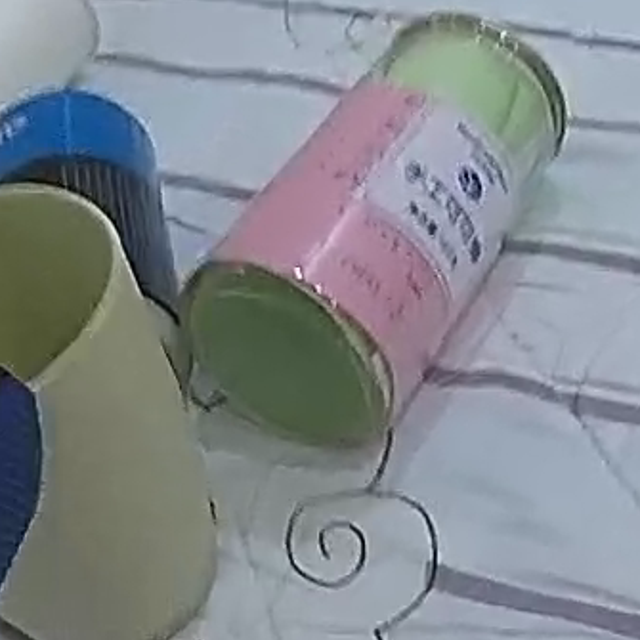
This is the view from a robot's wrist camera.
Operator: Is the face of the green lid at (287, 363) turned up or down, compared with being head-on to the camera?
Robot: Down
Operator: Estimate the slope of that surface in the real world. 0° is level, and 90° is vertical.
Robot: 88 degrees
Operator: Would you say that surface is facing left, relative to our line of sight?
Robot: Yes
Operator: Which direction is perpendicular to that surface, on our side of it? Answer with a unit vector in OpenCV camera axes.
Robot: (-0.49, 0.62, -0.61)
